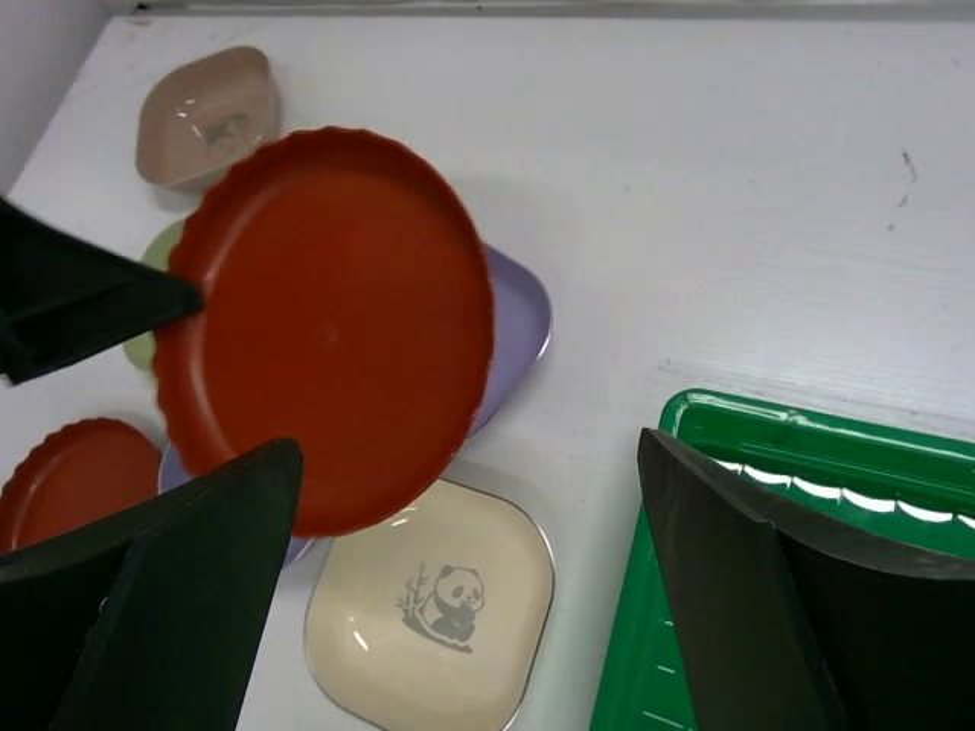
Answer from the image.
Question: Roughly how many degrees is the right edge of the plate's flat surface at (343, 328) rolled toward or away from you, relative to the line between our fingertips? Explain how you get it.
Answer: Normal (right, down, forward): x=-0.47, y=-0.12, z=-0.88
Line between the fingertips: x=1.00, y=-0.01, z=-0.01
Result: Toward by 27°.

